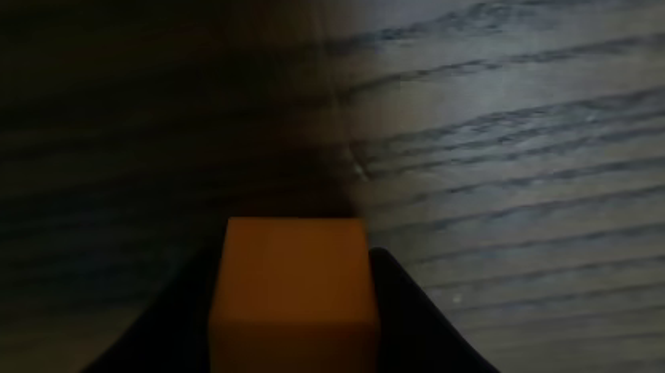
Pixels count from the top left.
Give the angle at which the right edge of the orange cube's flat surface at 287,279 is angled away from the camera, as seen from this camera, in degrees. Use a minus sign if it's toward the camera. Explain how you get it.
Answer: Normal (right, down, forward): (0.06, -0.81, -0.59)
Result: 1
